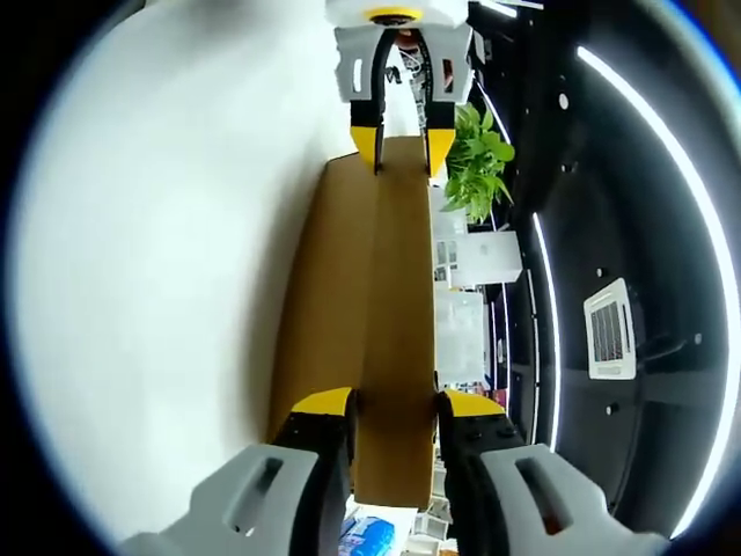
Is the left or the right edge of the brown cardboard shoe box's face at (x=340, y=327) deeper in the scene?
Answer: The left edge.
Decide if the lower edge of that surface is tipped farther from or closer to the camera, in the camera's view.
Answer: Closer to the camera.
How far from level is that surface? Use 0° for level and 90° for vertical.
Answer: 87 degrees.
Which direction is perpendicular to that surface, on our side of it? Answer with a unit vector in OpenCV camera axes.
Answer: [-0.39, -0.46, -0.80]
